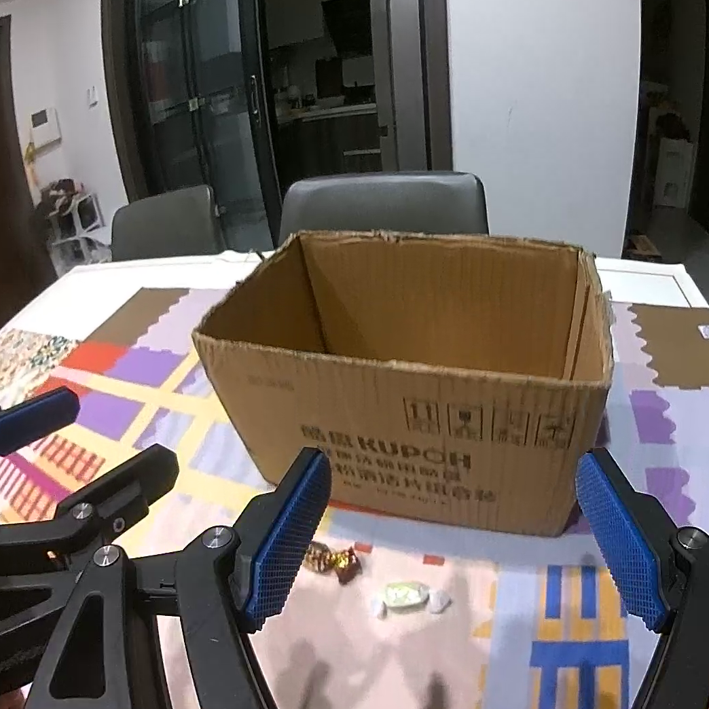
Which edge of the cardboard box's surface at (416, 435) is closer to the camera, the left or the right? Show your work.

Normal (right, down, forward): x=-0.38, y=0.63, z=-0.68
Result: The right edge

